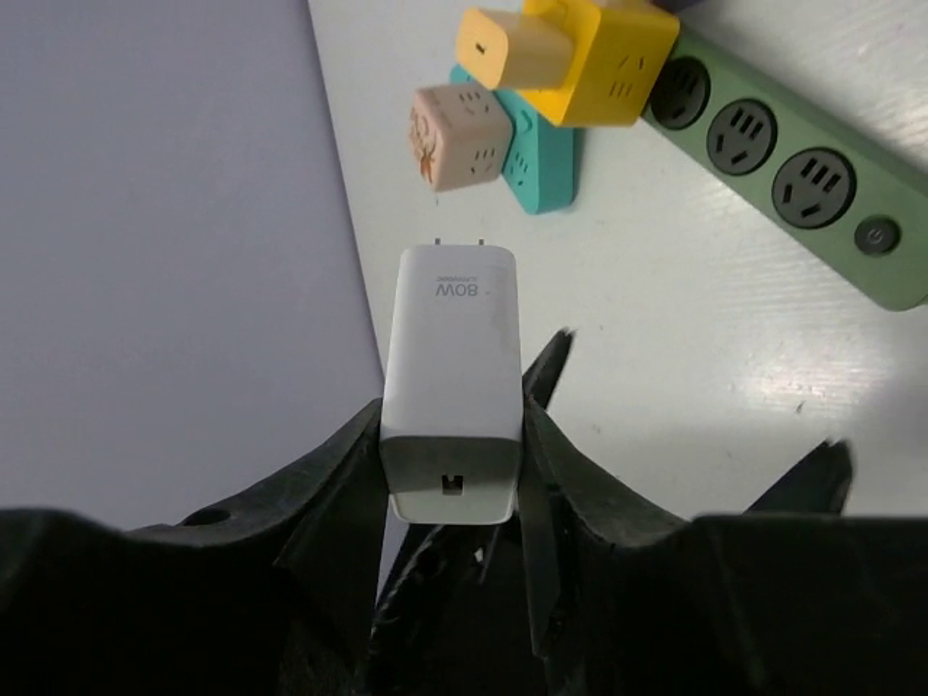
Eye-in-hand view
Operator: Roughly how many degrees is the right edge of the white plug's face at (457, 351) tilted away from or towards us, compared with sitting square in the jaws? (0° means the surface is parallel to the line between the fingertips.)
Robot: 1 degree away
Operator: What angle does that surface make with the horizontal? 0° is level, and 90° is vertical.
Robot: 73 degrees
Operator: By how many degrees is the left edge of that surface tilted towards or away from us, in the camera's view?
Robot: 2 degrees away
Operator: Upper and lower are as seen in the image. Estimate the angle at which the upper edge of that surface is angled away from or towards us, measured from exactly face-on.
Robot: 39 degrees away
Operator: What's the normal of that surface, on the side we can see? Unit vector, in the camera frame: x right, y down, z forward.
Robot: x=-0.01, y=-0.63, z=-0.78
